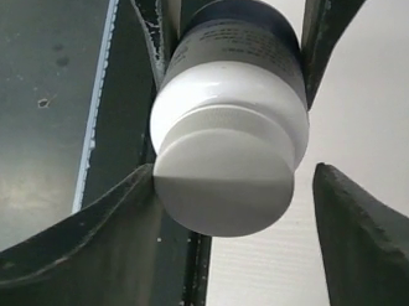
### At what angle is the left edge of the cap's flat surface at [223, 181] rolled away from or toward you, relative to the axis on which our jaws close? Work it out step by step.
Normal (right, down, forward): (-0.11, 0.55, -0.82)
Line between the fingertips: (1.00, 0.00, -0.08)
Result: 3° away

